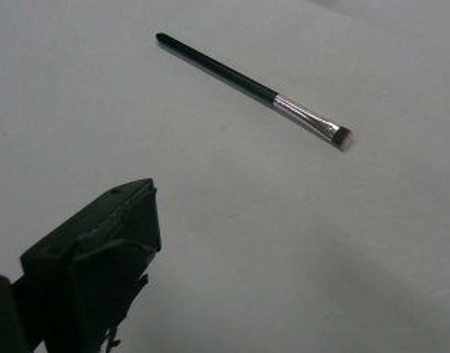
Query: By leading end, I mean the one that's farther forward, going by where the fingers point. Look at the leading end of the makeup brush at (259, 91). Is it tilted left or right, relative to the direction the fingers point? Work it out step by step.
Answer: Ends: left (157, 34); right (350, 142)
Axis, right to left (right, down, forward): (-0.74, -0.52, 0.42)
Fingers: (0.16, -0.31, 0.94)
Result: Left
